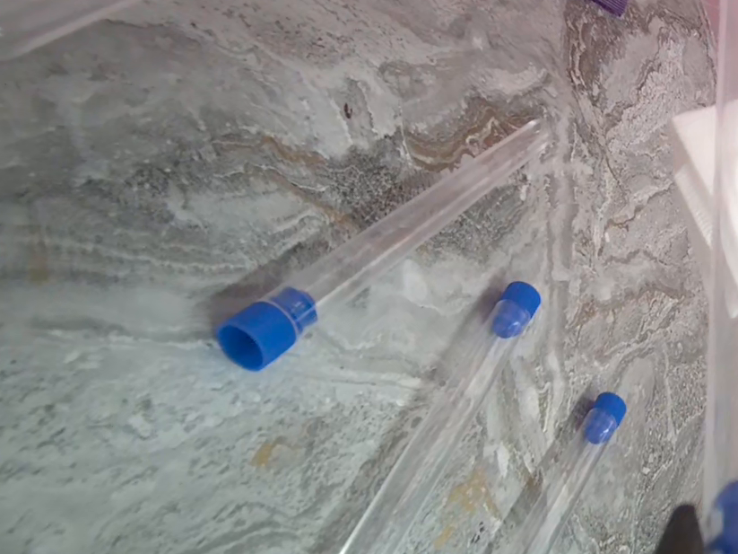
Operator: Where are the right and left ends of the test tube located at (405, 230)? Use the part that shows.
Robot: (545, 130) and (228, 357)
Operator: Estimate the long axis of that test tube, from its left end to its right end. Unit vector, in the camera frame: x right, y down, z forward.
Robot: [0.62, -0.50, 0.60]
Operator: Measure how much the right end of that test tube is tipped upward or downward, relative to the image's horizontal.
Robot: Up by 36 degrees.
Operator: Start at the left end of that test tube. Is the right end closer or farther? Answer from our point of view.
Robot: Farther.
